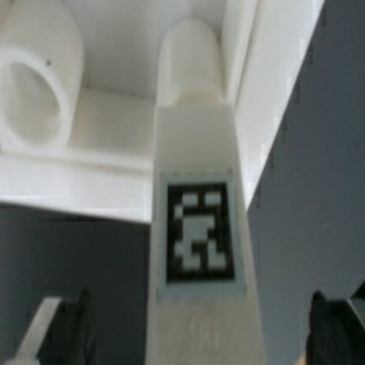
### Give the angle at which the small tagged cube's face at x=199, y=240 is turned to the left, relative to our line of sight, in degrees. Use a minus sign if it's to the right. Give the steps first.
Normal (right, down, forward): x=0.00, y=-0.60, z=-0.80
Result: -4

